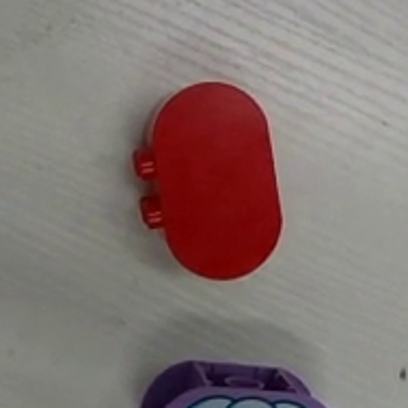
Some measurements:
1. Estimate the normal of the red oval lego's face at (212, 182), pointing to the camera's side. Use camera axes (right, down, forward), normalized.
[0.15, 0.09, -0.98]
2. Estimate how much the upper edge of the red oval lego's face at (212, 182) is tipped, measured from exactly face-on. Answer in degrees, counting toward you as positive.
4
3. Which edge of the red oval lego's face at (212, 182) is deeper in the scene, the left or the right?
Right.
